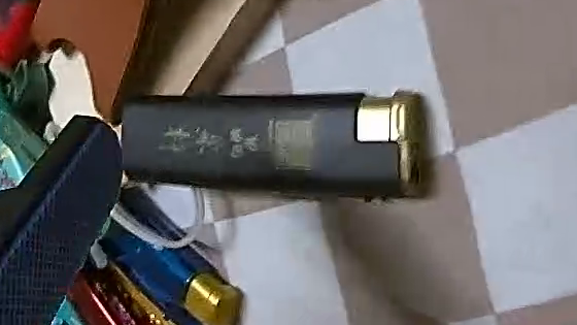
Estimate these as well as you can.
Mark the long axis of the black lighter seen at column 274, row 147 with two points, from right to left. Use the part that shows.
column 430, row 148 and column 120, row 137
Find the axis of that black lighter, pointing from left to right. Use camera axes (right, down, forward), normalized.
x=0.88, y=0.03, z=-0.48
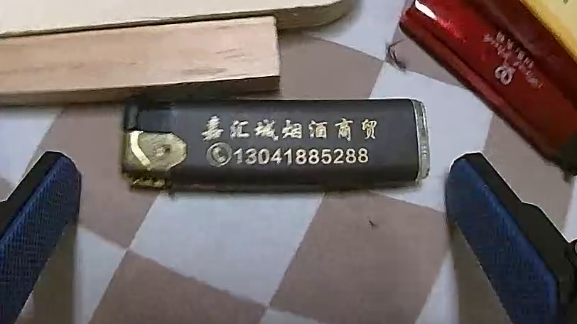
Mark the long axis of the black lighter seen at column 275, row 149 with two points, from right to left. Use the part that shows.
column 430, row 145 and column 121, row 142
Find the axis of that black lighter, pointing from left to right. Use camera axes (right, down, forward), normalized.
x=1.00, y=0.00, z=0.05
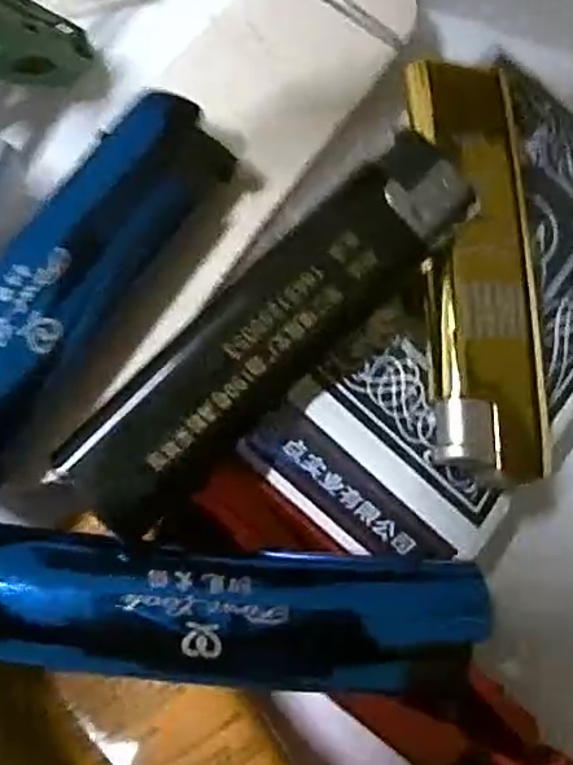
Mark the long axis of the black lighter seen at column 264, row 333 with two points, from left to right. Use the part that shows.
column 81, row 509 and column 448, row 158
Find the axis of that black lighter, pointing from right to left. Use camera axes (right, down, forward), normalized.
x=-0.72, y=0.69, z=-0.08
